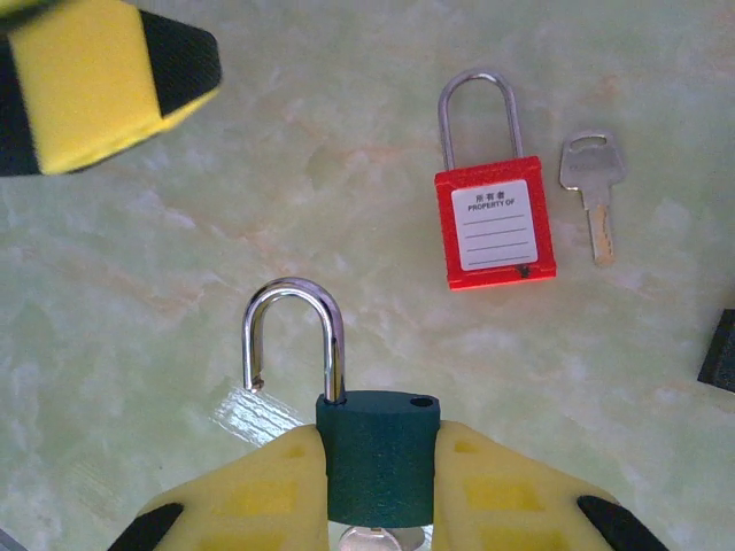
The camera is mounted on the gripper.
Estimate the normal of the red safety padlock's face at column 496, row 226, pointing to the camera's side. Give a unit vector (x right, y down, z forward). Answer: (-0.24, -0.04, -0.97)
